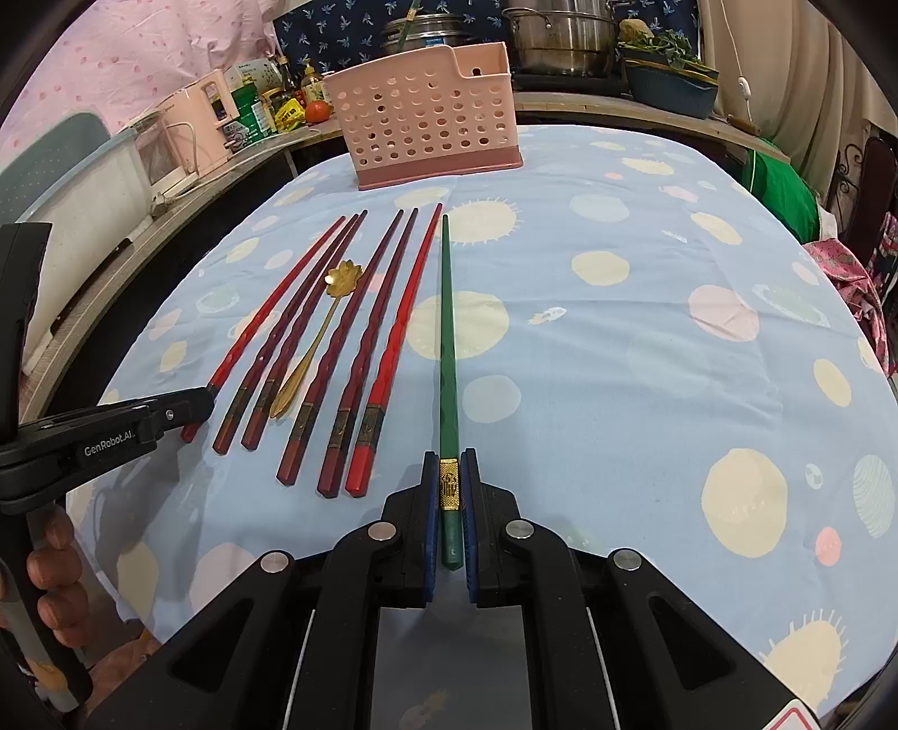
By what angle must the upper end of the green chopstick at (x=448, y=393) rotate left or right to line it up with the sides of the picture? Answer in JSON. {"turn": "right", "degrees": 1}
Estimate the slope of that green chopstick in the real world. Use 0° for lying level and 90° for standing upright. 3°.
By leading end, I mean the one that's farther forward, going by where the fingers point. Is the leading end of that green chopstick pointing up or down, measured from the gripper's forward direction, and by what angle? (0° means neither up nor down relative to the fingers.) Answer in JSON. {"direction": "up", "degrees": 34}
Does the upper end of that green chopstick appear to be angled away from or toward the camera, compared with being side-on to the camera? Away.
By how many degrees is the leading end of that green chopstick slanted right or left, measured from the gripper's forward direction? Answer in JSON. {"direction": "left", "degrees": 1}
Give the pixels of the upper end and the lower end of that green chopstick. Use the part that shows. (x=445, y=214) and (x=452, y=570)
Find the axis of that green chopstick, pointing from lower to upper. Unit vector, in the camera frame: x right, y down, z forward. [-0.02, -0.73, 0.69]
